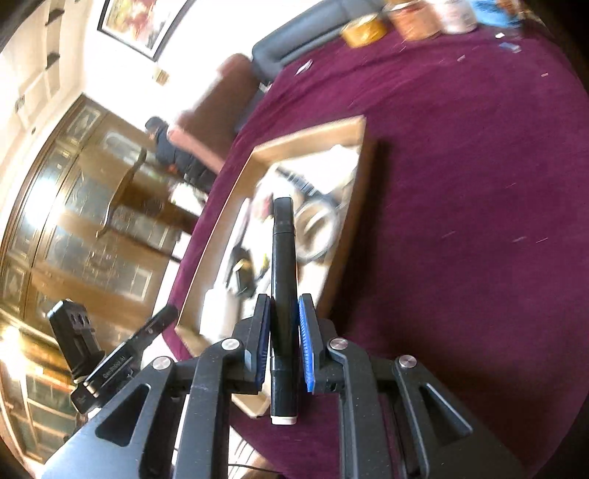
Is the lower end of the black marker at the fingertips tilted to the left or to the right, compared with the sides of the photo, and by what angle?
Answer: 1° right
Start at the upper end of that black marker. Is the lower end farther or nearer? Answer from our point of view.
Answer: nearer
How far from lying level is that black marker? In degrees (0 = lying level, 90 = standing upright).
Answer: 1°
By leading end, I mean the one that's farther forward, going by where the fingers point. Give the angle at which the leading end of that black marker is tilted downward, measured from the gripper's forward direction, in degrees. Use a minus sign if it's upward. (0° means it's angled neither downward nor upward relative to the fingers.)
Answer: -44
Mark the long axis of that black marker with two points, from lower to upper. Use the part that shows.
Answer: column 287, row 425 and column 282, row 196
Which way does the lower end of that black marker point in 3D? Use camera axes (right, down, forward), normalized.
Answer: (0.04, 0.85, -0.53)
